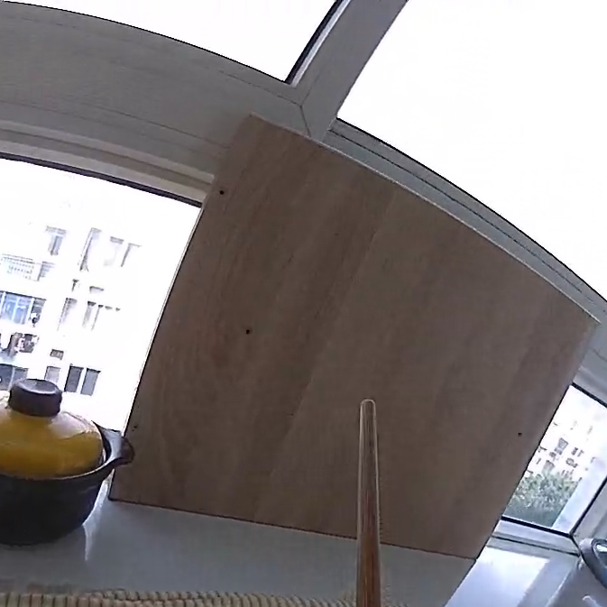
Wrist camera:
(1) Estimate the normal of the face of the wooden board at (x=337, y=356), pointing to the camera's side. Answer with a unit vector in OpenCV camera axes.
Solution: [0.35, 0.15, -0.92]
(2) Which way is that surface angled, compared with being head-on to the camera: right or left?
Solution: Right.
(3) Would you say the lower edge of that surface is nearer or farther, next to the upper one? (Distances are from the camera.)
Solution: Farther.
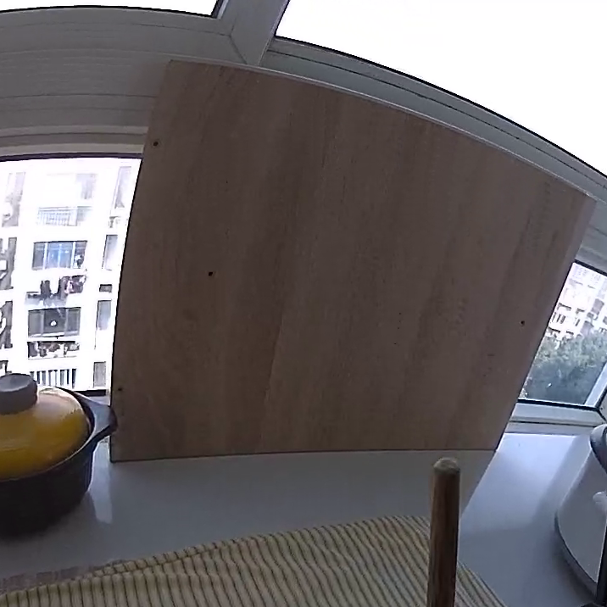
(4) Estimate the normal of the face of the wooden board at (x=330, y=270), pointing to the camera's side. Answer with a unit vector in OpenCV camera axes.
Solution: [0.33, 0.27, -0.90]
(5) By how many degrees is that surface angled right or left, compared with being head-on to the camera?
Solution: Right by 22 degrees.
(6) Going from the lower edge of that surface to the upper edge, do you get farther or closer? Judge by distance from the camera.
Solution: Closer.
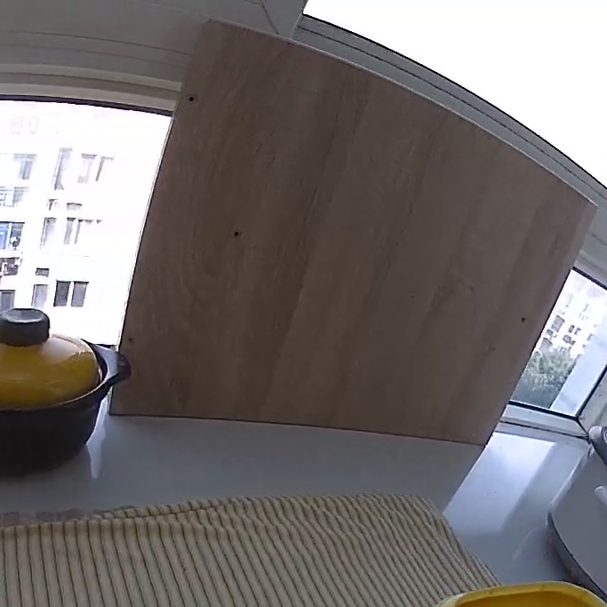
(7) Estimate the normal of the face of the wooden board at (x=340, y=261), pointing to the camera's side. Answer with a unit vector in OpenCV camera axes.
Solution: [0.39, 0.30, -0.87]
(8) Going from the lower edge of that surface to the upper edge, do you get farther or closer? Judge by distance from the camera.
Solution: Closer.
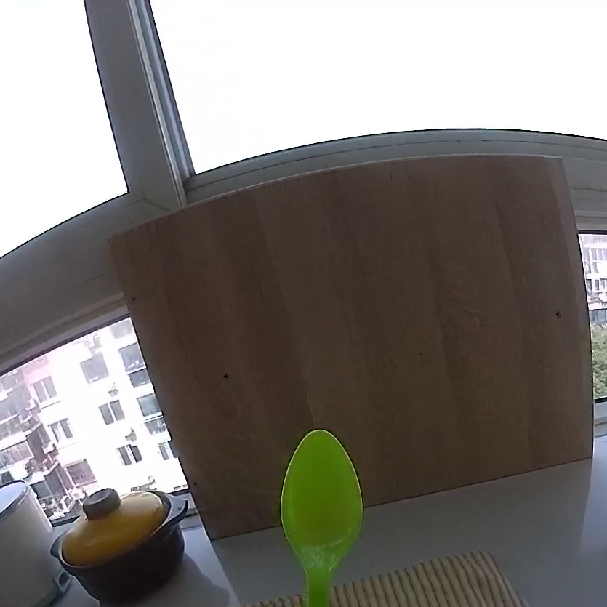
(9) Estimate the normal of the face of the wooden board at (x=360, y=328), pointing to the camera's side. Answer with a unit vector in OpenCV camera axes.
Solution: [0.00, 0.03, -1.00]
